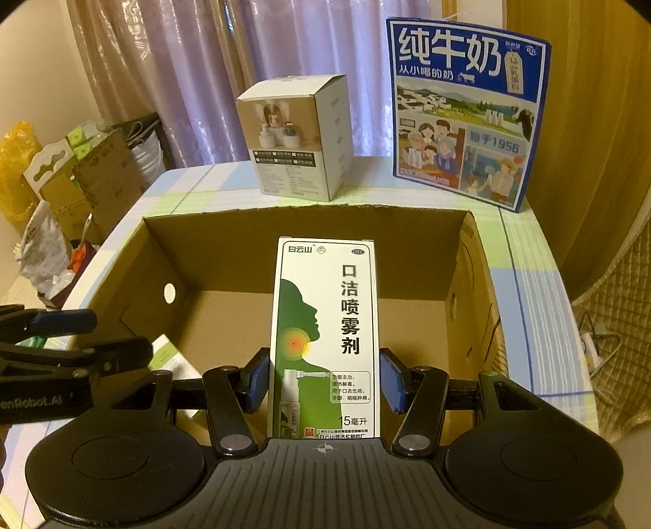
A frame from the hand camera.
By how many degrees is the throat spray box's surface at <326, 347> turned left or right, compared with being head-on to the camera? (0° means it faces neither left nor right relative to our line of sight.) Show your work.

Normal (right, down, forward): (0.03, -0.38, -0.92)
Result: Right by 2 deg.

